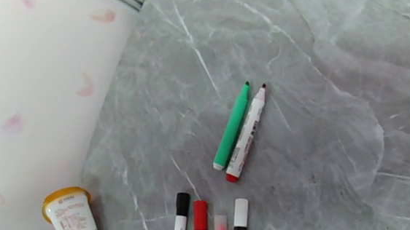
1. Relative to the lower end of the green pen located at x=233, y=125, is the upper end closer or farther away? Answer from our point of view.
Farther away.
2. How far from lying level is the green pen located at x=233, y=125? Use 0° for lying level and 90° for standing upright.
1 degree.
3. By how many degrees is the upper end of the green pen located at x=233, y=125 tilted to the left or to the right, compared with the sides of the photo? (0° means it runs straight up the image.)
19 degrees right.
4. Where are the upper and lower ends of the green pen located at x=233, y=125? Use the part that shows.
x=248, y=81 and x=217, y=169
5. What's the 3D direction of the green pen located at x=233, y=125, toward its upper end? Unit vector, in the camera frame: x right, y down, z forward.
[0.34, -0.92, 0.22]
